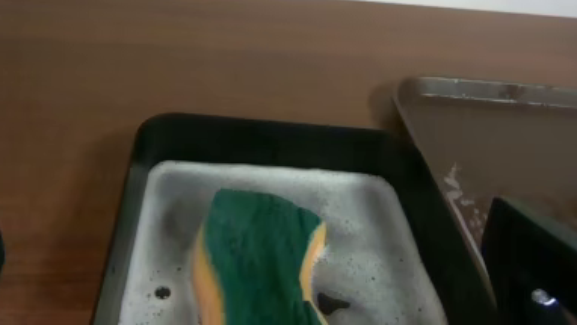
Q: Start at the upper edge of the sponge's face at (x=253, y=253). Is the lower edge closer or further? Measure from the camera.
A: Closer.
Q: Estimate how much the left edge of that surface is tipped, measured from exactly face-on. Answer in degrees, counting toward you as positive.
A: 9
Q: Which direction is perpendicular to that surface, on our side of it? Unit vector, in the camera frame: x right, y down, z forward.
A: (0.16, -0.71, -0.68)
